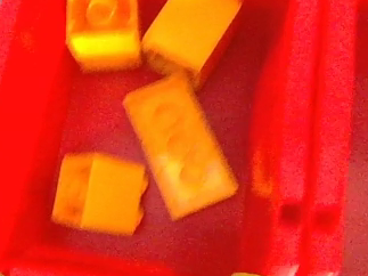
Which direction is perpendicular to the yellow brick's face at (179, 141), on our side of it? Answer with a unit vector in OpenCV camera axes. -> x=-0.04, y=-0.20, z=-0.98
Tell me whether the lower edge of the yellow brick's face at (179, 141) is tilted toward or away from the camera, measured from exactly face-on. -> toward the camera
